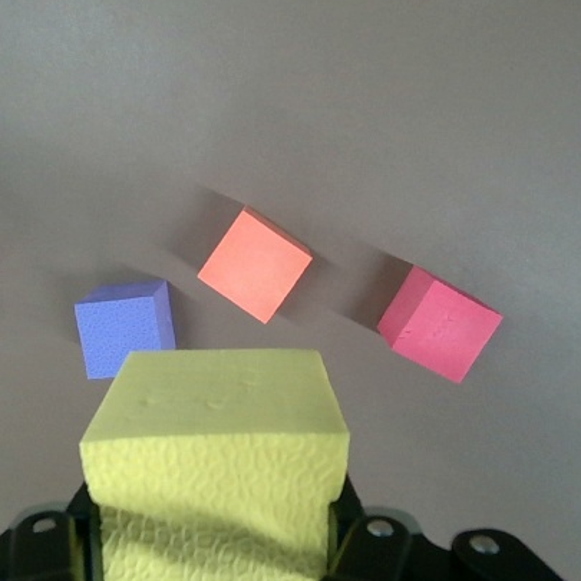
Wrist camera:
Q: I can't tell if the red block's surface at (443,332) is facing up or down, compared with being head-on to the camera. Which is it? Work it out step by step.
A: Normal (right, down, forward): [0.02, 0.25, -0.97]
Result: down
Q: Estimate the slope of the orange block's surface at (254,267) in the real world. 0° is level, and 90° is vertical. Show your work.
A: Normal (right, down, forward): [0.03, 0.23, -0.97]
Up: [0.03, 0.23, -0.97]
Result: 0 deg
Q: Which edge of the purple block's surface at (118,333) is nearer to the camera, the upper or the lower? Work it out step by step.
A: Normal (right, down, forward): [0.05, 0.22, -0.97]
Result: the upper edge
